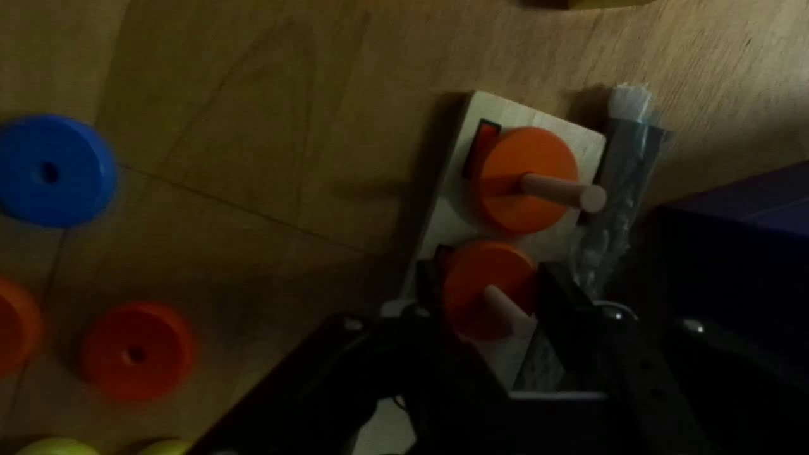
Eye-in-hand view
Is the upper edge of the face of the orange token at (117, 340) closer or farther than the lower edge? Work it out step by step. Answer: Normal (right, down, forward): (0.11, 0.17, -0.98)
Result: Closer.
